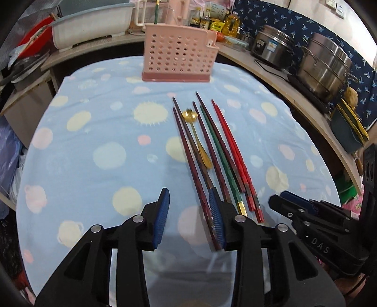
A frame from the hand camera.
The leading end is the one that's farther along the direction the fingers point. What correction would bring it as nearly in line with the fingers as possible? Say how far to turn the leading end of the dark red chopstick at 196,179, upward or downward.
Turn it down by 40°.
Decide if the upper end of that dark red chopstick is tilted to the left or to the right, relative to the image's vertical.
Left.
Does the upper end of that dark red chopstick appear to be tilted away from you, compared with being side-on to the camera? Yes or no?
Yes.
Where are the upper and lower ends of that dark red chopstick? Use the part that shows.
173,107 and 218,250
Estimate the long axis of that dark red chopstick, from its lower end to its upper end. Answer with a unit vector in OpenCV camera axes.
(-0.25, -0.79, 0.55)
